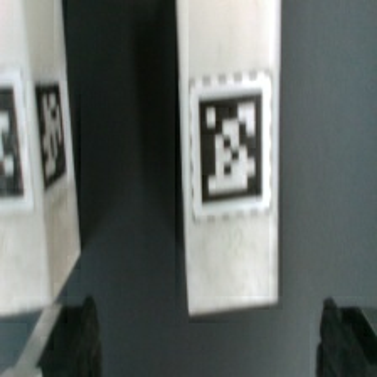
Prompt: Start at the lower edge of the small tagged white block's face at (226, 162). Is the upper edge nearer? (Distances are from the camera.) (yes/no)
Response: yes

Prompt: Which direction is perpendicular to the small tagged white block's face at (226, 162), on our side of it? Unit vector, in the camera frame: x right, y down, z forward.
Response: x=0.06, y=0.22, z=-0.97

